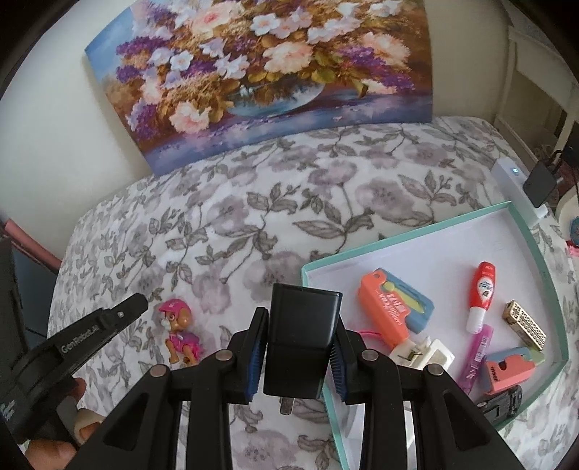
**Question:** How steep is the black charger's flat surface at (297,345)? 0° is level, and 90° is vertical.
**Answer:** 23 deg

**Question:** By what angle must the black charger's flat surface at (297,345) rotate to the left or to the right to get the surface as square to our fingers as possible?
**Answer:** Turn it 5 deg right

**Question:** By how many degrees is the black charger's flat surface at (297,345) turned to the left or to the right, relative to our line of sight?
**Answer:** 4 deg left

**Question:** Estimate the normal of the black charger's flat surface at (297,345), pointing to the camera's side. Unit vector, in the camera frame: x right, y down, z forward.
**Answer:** (-0.09, -0.16, -0.98)

